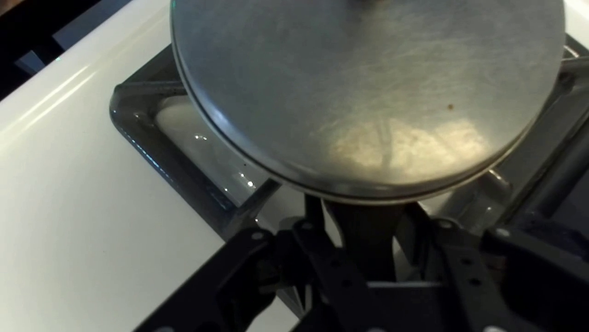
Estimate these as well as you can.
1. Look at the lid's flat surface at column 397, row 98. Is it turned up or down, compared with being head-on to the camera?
up
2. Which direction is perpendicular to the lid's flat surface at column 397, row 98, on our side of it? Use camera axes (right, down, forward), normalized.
(0.04, -0.10, -0.99)
